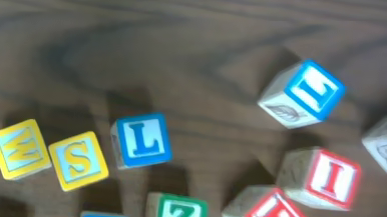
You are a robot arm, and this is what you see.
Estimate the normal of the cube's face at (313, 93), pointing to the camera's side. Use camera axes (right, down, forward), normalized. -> x=0.31, y=-0.23, z=-0.92
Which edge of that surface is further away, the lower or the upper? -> the upper edge
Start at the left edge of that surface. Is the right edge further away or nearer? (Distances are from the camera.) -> further away
